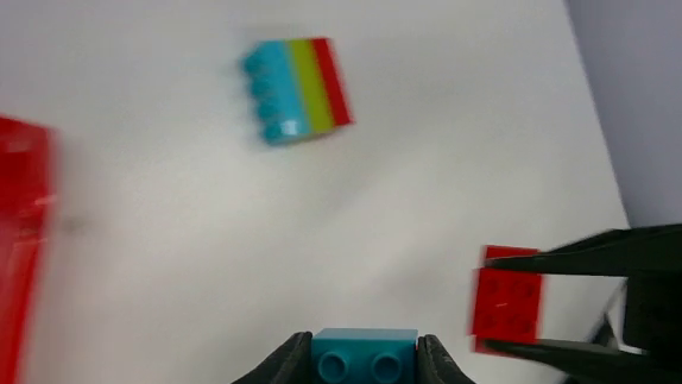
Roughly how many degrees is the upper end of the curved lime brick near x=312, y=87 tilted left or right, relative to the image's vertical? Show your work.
Ends: upper x=300, y=38; lower x=323, y=132
Result: left by 14°

